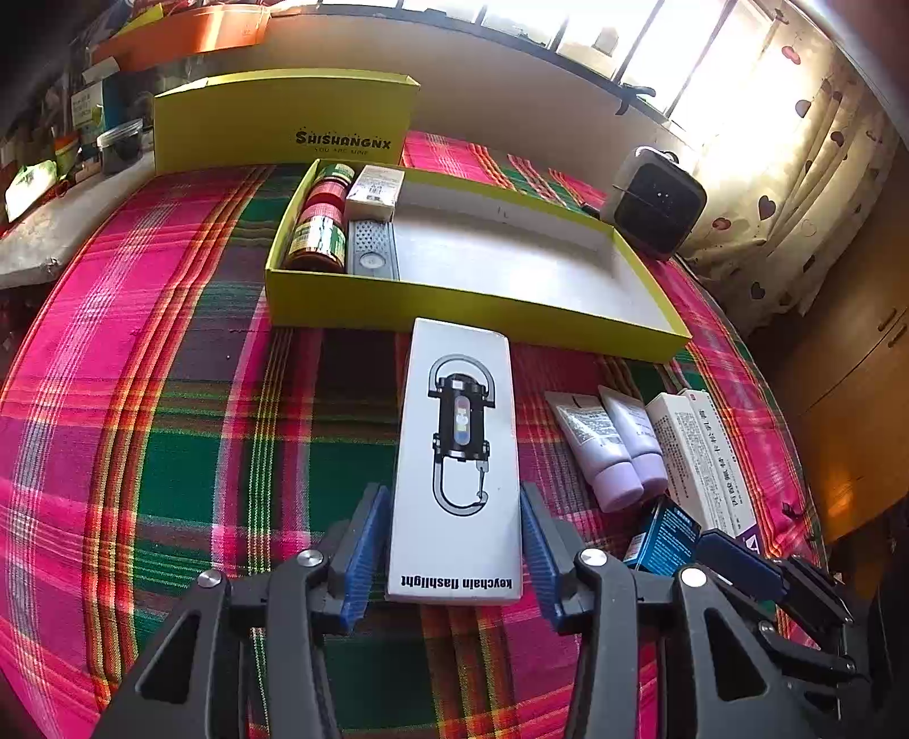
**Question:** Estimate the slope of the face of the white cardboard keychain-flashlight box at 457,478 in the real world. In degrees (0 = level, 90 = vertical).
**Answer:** 4°.

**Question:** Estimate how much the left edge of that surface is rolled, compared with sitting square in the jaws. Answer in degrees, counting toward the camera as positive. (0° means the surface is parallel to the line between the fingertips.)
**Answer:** 12

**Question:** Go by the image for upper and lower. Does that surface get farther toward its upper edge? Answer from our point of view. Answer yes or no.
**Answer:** Yes.

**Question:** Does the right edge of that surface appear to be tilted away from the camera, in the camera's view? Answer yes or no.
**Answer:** Yes.

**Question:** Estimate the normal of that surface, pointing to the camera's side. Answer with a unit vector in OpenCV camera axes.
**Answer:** (0.23, -0.60, -0.77)

